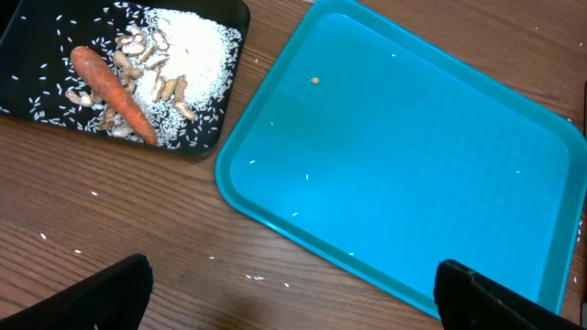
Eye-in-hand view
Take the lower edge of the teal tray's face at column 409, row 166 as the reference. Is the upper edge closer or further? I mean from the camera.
Further.

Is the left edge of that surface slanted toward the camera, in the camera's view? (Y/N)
Y

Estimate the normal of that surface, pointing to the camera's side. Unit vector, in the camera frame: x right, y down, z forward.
[0.14, -0.23, -0.96]

